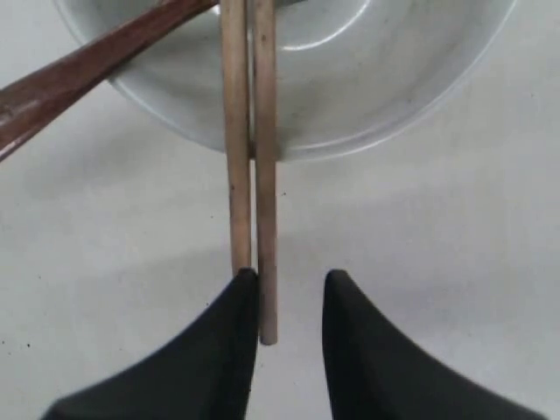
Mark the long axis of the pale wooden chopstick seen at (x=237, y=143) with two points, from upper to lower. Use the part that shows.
(x=232, y=0) and (x=242, y=274)

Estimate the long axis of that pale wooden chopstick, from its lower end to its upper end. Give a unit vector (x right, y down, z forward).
[-0.01, -0.95, -0.30]

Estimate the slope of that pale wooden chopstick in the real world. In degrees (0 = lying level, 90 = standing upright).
3°

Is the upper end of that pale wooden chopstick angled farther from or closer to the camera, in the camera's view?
closer

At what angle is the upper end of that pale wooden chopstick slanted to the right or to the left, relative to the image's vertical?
left by 2°

